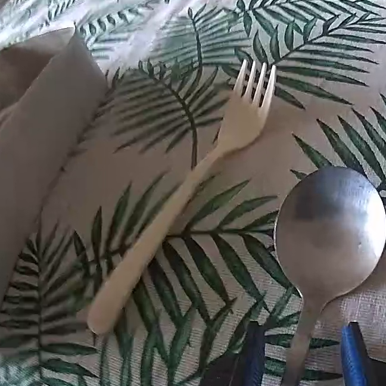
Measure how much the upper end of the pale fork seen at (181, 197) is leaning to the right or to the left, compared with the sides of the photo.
36° right.
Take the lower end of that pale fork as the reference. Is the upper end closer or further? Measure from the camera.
Further.
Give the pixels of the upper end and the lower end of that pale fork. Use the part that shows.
(283, 73) and (92, 331)
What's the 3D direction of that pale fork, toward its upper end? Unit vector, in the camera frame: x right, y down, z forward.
x=0.56, y=-0.75, z=0.36
